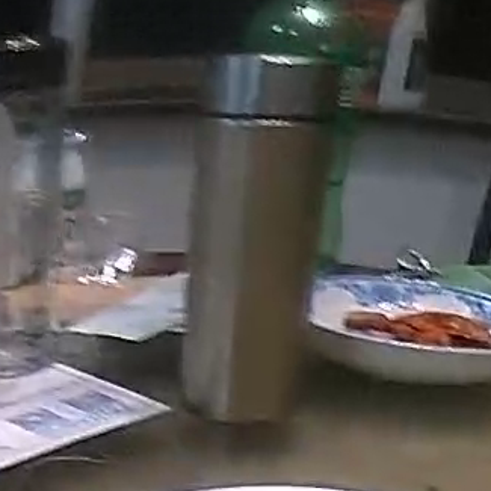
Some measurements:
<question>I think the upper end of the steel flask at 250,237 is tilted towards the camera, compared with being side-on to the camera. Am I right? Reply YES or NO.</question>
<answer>YES</answer>
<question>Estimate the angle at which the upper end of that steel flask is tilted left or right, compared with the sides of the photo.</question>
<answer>Right by 8 degrees</answer>
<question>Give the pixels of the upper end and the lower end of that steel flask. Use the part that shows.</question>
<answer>279,53 and 229,425</answer>
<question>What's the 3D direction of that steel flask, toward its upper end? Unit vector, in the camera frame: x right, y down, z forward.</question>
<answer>[0.09, -0.98, -0.20]</answer>
